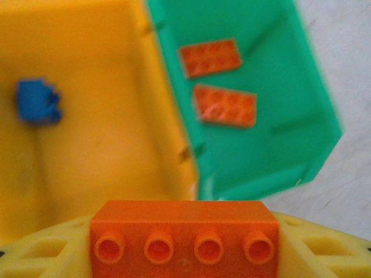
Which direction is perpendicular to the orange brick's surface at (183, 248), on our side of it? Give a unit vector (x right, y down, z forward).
x=0.03, y=0.10, z=-1.00
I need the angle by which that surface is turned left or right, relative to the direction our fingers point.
1 degree right
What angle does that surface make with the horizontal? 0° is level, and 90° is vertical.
18 degrees
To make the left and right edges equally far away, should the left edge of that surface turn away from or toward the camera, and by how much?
turn it 1 degree away from the camera
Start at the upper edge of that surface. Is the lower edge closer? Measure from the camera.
no
